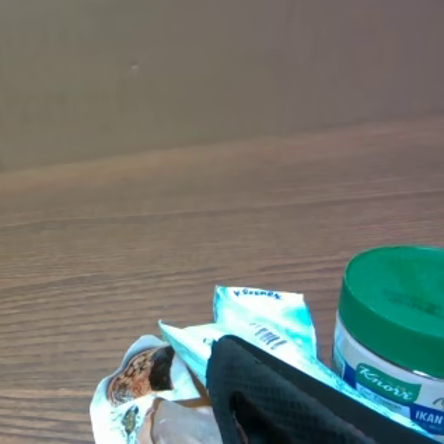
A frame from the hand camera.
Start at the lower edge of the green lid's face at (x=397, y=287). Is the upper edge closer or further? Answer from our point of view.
Further
